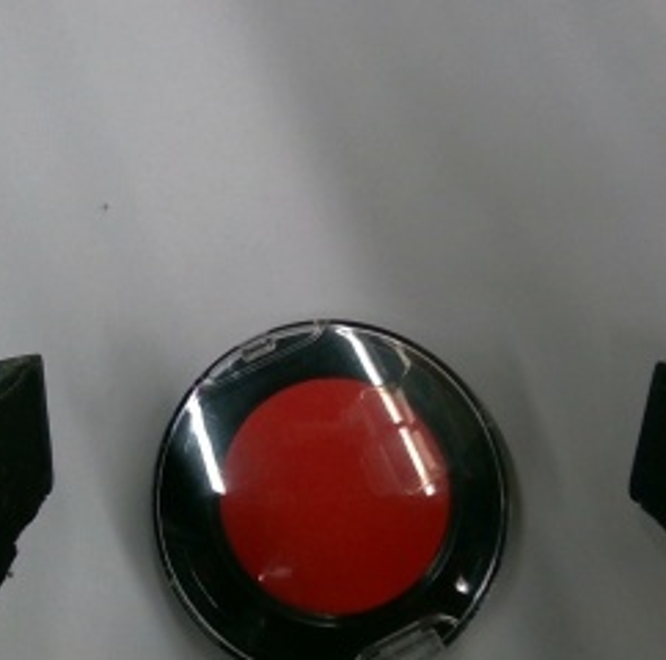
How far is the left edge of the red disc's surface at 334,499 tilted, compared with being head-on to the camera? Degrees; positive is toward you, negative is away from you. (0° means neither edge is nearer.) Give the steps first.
Normal (right, down, forward): (0.06, -0.16, -0.98)
Result: 4
